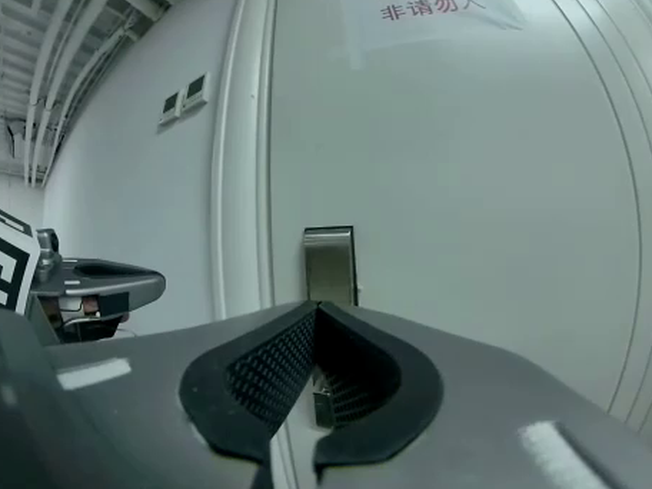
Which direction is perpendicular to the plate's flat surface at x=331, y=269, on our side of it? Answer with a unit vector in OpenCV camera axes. [-0.34, 0.06, -0.94]
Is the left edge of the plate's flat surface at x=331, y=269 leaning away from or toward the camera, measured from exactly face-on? Away
